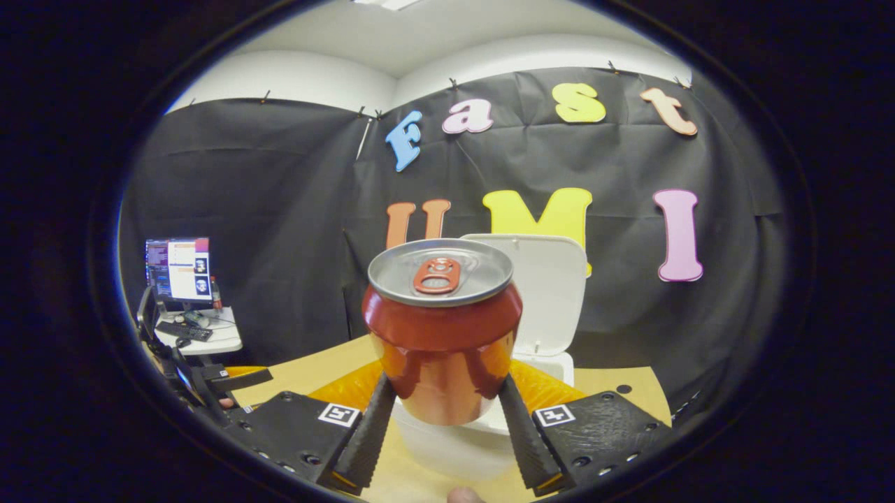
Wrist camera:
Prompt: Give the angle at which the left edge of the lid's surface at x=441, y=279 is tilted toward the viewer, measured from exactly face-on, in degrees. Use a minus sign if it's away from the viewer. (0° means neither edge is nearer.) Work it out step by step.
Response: Normal (right, down, forward): x=-0.03, y=-0.88, z=-0.47
Result: -4

